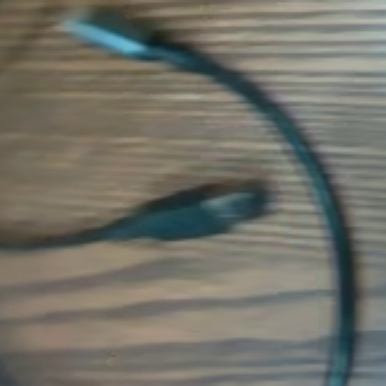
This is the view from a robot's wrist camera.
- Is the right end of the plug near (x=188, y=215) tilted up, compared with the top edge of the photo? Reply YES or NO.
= YES
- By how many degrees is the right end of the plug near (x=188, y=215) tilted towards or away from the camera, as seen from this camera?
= Towards by 31°.
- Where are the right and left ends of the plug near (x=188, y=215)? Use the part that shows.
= (x=267, y=198) and (x=106, y=232)
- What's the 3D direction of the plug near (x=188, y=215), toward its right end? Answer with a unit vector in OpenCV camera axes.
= x=0.84, y=-0.18, z=-0.50
